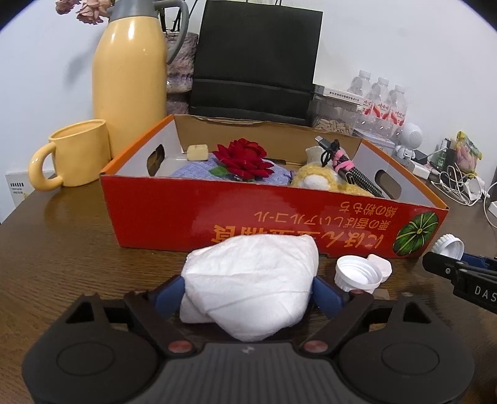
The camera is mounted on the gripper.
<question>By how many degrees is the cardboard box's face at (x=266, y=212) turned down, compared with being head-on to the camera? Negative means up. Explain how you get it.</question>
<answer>Normal (right, down, forward): (0.04, 0.57, -0.82)
Result: 38</answer>
